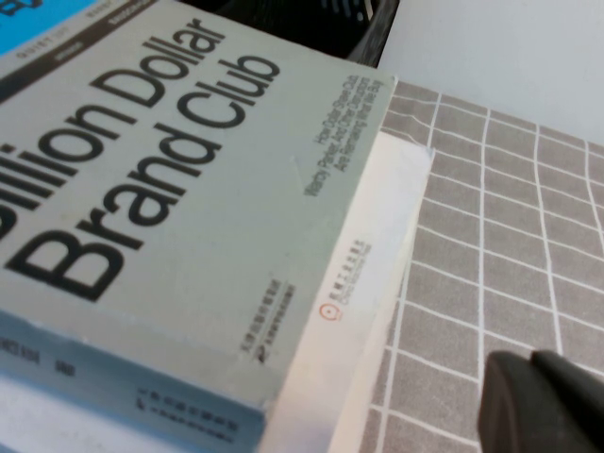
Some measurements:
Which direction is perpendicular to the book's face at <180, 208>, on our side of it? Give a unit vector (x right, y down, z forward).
[0.21, -0.73, -0.65]
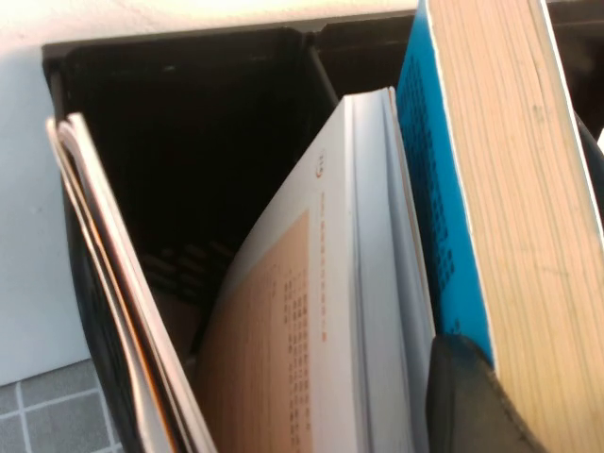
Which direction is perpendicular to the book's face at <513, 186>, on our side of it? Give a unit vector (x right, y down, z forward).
[-0.05, -0.37, -0.93]
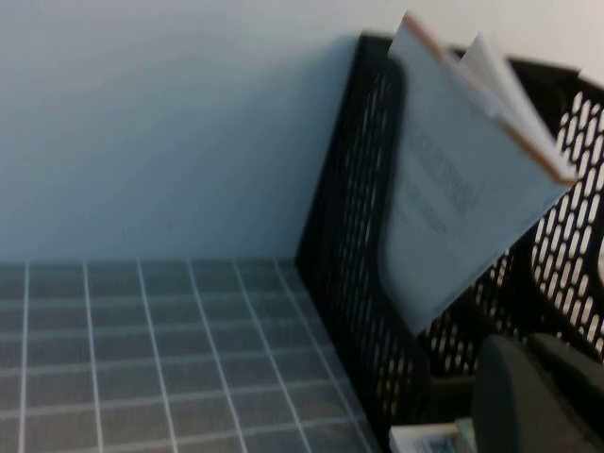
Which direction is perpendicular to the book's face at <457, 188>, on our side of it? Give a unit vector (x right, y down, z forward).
[-0.88, 0.04, -0.48]
